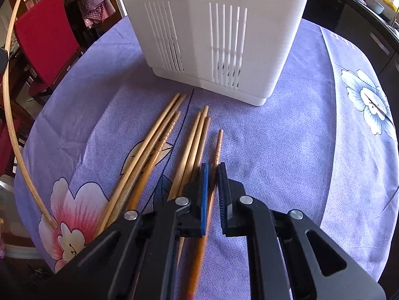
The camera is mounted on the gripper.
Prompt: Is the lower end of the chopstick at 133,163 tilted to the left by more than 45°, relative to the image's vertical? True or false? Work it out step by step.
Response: Ends: lower 96,237; upper 179,93
Result: false

